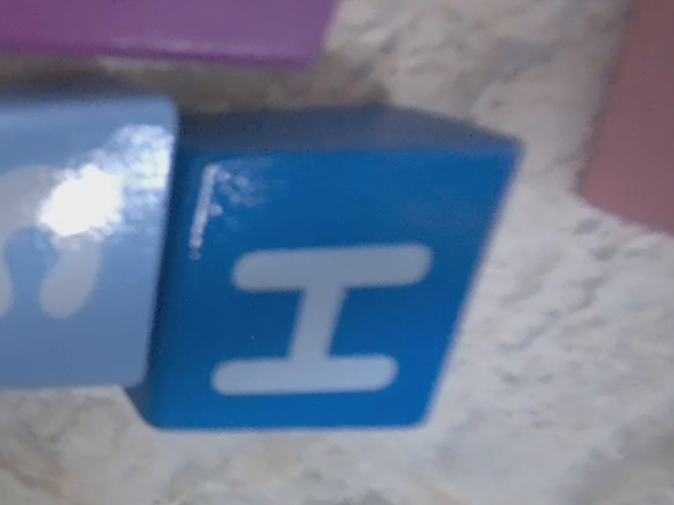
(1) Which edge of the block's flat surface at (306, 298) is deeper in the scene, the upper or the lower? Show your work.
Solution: Normal (right, down, forward): [0.53, 0.42, -0.74]
Result: The lower edge.
